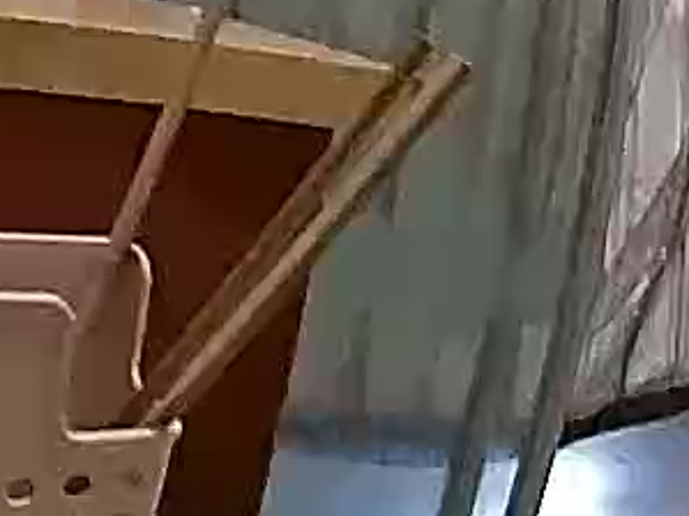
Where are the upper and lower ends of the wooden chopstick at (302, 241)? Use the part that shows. (456, 53) and (139, 425)
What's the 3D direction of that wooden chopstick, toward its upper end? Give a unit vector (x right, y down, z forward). [0.62, -0.67, -0.41]
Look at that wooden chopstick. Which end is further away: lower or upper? Lower.
